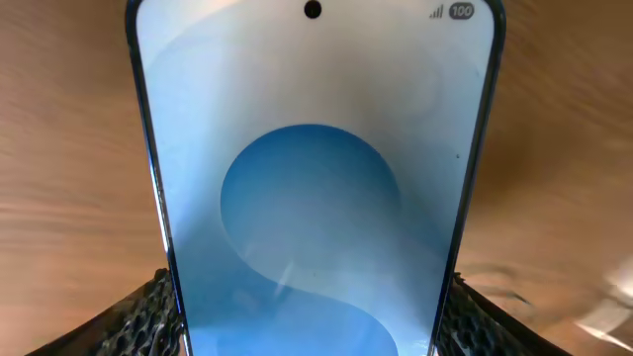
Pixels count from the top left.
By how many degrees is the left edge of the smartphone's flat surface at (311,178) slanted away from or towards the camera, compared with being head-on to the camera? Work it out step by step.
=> Normal (right, down, forward): (-0.03, 0.36, -0.93)
Result: 3° away
